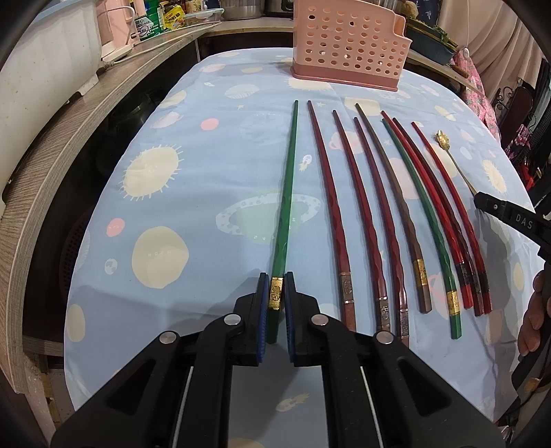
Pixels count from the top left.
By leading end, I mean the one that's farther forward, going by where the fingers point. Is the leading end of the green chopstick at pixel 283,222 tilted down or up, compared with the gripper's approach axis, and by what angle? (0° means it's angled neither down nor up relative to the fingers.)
Up by 46 degrees

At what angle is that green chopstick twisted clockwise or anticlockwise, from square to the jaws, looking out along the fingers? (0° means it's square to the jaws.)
Clockwise by 9 degrees

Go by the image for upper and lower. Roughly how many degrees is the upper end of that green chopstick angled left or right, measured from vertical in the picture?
Right by 6 degrees

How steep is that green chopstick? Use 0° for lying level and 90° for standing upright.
0 degrees

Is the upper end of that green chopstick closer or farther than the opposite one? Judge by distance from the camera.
Farther

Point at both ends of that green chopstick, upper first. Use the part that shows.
296,100 and 269,343

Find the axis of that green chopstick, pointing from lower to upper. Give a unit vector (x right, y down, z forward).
(0.12, -0.88, 0.47)

